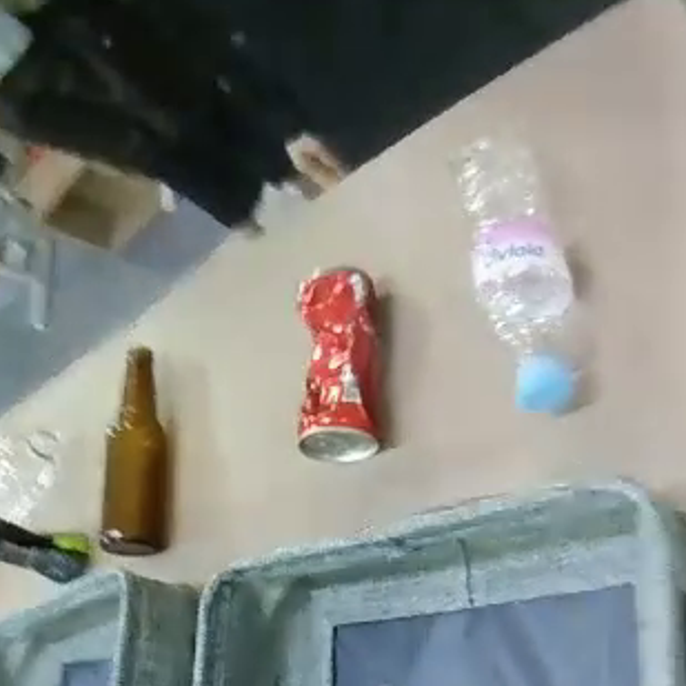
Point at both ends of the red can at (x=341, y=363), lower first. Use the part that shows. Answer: (x=339, y=459) and (x=342, y=267)
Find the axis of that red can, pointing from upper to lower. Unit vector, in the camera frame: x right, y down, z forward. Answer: [-0.02, 0.89, -0.46]
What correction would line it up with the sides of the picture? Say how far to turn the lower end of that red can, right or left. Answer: turn it 1 degree right
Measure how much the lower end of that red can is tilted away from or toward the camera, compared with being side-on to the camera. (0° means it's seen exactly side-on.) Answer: 26 degrees toward
